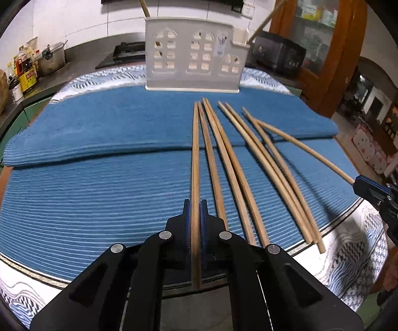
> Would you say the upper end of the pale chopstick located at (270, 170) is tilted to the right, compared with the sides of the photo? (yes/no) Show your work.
Ends: upper (218, 102); lower (310, 243)
Result: No.
